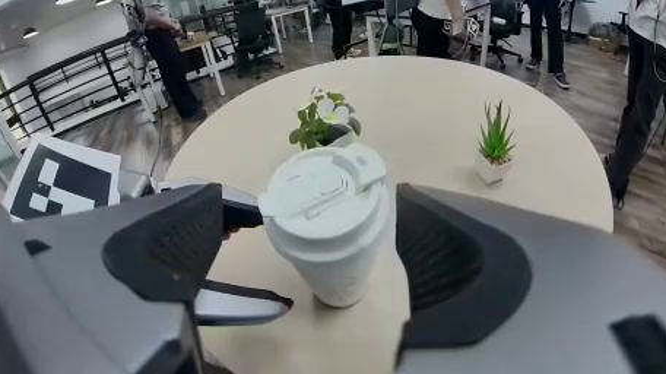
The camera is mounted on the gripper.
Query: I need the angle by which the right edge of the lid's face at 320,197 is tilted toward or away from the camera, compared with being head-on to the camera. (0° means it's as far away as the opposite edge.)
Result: 4° toward.
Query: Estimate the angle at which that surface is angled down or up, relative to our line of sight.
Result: 32° up.
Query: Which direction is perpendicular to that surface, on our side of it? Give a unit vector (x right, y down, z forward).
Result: (-0.02, -0.57, -0.82)
